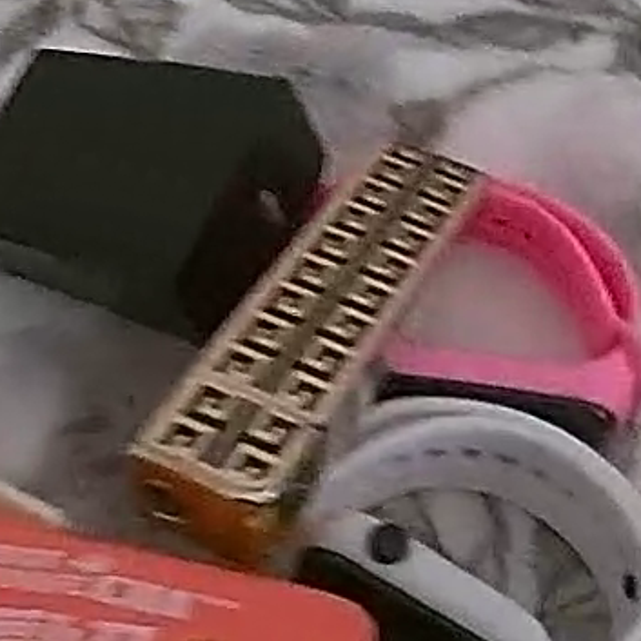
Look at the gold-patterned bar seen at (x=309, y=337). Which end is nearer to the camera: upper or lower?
the lower end
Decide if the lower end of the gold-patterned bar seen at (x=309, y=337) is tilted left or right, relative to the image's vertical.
left
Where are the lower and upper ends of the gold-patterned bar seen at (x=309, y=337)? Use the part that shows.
(x=180, y=534) and (x=439, y=143)
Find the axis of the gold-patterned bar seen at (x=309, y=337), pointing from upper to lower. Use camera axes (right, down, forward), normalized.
(-0.42, 0.64, -0.65)
